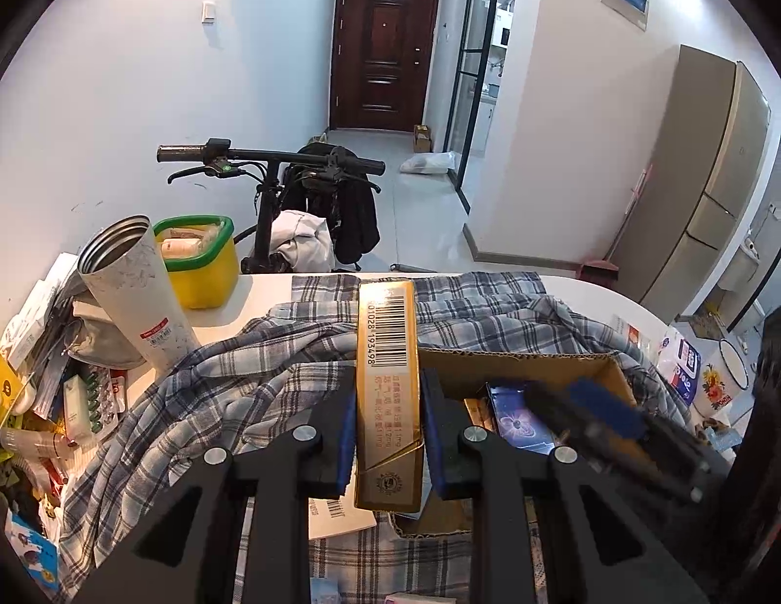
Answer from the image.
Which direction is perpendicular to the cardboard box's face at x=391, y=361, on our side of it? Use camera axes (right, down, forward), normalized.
x=-0.07, y=-0.43, z=-0.90
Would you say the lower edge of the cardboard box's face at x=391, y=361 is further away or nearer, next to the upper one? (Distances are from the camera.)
nearer
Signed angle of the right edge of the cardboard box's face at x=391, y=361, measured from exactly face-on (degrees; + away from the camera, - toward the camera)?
-4
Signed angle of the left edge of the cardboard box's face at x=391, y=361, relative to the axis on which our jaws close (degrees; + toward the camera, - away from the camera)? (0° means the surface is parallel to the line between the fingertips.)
-5
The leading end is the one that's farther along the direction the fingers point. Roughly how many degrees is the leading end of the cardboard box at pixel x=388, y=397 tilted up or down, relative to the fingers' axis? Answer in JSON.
{"direction": "up", "degrees": 50}
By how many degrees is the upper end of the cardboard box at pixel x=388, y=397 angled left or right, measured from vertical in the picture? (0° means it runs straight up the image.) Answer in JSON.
{"direction": "none", "degrees": 0}
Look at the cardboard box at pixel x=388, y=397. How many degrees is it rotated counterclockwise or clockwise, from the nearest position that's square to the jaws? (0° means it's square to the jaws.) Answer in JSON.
{"direction": "none", "degrees": 0}
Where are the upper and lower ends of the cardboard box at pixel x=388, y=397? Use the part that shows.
x=388, y=280 and x=387, y=513
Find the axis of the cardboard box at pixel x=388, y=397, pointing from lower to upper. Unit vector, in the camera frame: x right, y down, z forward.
x=0.00, y=-0.92, z=0.40
